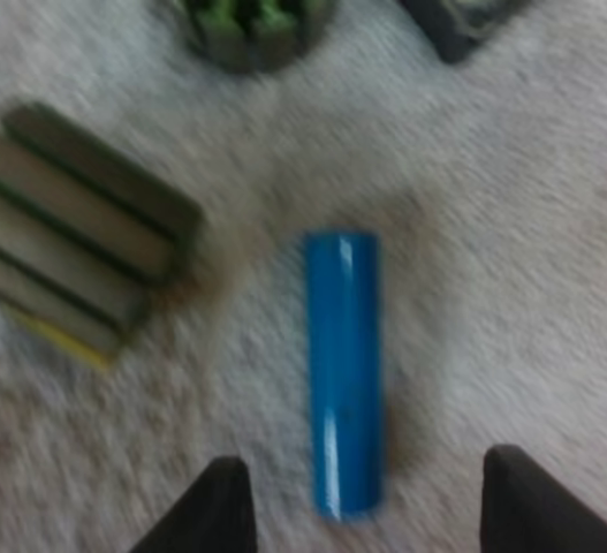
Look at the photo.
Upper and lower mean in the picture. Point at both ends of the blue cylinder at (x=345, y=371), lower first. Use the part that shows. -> (x=350, y=518) and (x=341, y=231)
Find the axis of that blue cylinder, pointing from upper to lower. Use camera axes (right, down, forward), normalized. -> x=0.03, y=1.00, z=0.06
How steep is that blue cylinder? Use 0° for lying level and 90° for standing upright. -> 1 degree.
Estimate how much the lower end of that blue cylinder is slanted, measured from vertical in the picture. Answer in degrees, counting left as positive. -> -2
